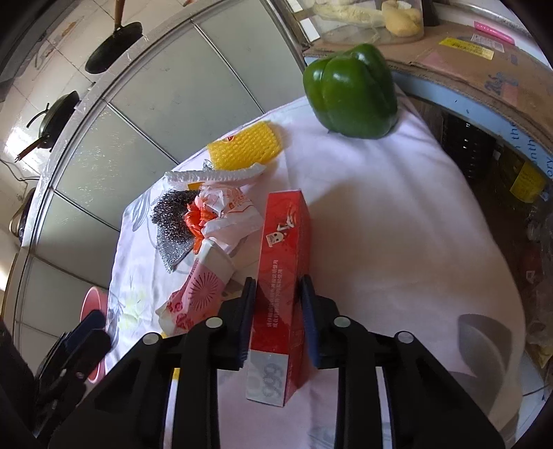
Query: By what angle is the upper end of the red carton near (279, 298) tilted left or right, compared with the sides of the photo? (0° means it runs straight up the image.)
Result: Right by 5°.
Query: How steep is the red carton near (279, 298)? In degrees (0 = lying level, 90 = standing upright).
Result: 4°.
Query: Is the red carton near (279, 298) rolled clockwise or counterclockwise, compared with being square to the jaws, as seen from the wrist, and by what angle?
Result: Clockwise by 6°.
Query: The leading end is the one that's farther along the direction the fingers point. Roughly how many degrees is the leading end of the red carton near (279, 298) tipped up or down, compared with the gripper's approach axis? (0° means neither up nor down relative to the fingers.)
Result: Up by 55°.
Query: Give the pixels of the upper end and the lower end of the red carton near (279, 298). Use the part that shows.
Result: (288, 189) and (269, 405)
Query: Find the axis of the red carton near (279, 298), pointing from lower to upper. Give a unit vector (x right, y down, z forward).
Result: [0.09, -0.93, 0.36]
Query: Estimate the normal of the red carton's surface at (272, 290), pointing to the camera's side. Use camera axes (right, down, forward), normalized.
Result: [-0.25, -0.38, -0.89]
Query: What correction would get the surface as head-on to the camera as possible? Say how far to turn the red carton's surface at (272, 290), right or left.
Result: Turn it right by 16°.
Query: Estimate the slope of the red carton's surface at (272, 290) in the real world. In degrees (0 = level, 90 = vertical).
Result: 13°.
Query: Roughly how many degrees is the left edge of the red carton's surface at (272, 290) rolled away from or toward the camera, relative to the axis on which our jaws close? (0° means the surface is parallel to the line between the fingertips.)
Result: Away by 15°.
